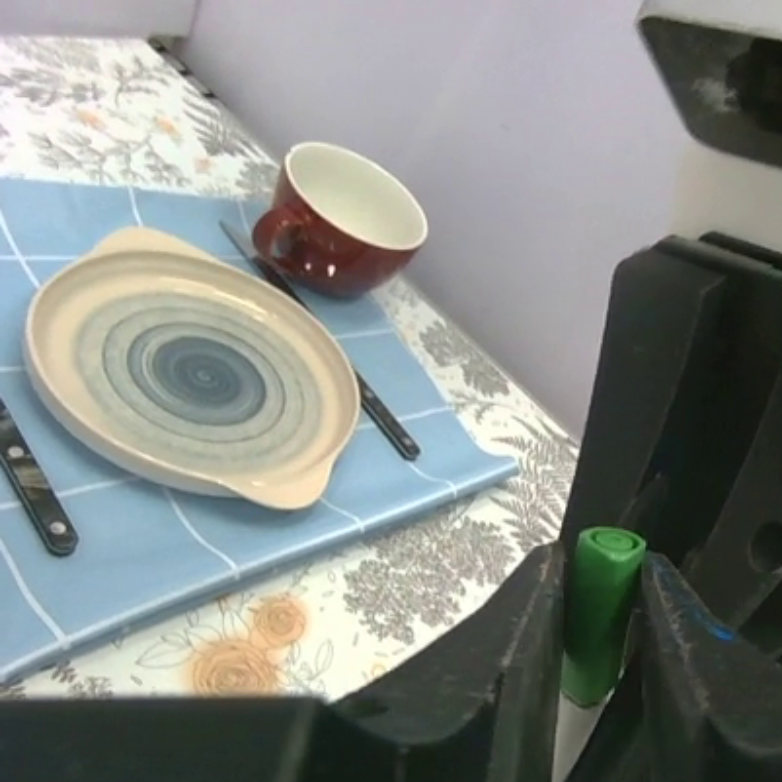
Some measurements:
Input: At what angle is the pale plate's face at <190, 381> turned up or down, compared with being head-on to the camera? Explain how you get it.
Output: Normal (right, down, forward): x=0.43, y=-0.64, z=-0.64
Result: 42 degrees up
